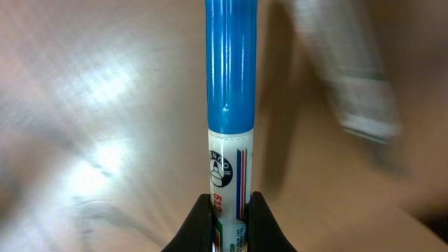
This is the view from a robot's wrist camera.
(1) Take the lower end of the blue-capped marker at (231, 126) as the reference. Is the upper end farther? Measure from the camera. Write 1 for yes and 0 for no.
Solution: 0
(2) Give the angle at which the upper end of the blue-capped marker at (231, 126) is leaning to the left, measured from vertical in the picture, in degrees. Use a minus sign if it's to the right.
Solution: 0
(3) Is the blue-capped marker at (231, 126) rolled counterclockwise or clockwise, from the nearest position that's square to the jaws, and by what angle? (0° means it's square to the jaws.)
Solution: 1° counterclockwise
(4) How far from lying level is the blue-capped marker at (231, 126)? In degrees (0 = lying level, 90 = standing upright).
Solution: 7°
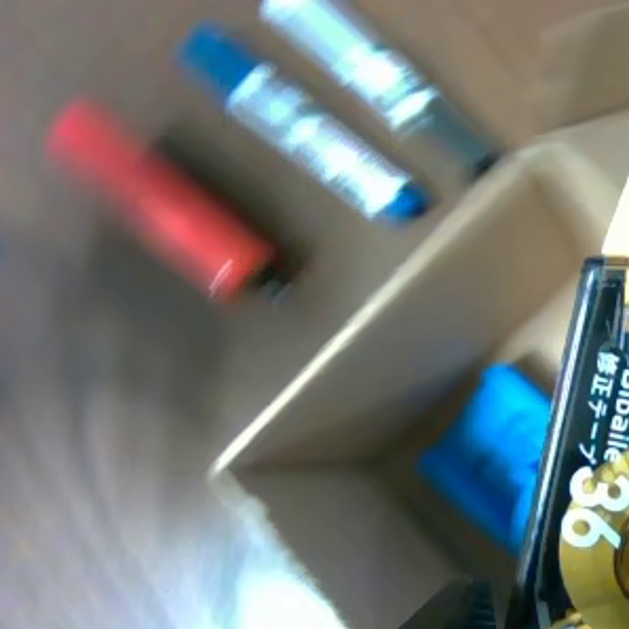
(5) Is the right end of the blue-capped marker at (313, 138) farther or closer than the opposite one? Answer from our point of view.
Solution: closer
